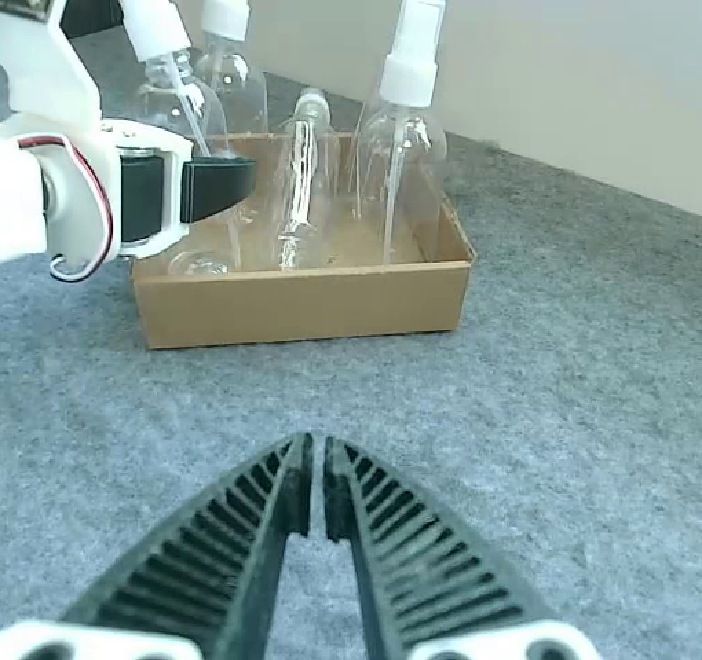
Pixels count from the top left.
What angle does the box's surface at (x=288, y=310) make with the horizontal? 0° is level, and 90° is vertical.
88 degrees.
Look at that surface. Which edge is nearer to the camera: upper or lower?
Upper.
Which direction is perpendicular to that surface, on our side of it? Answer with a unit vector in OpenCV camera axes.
[0.15, 0.68, -0.72]
